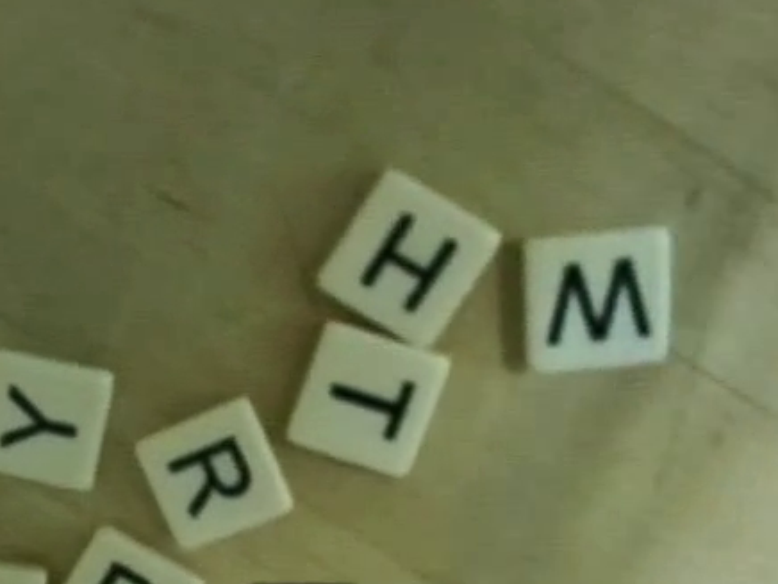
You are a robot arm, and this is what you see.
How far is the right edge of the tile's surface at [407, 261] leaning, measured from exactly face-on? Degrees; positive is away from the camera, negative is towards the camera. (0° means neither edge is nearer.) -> 7
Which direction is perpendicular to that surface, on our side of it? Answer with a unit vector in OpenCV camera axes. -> (0.10, 0.15, -0.98)
